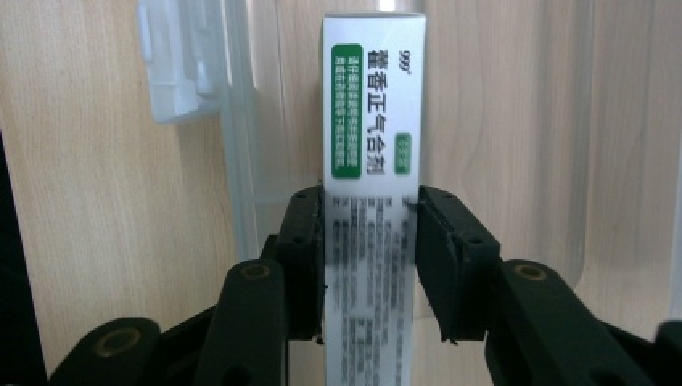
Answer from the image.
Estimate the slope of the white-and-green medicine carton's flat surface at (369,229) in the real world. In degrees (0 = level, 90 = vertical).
9 deg
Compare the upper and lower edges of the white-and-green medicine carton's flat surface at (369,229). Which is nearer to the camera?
upper
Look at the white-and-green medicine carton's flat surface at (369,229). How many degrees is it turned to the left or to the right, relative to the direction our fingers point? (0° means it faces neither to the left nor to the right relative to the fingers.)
left by 2 deg
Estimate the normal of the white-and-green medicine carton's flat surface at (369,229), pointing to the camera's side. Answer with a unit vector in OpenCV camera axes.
[-0.02, 0.26, -0.96]
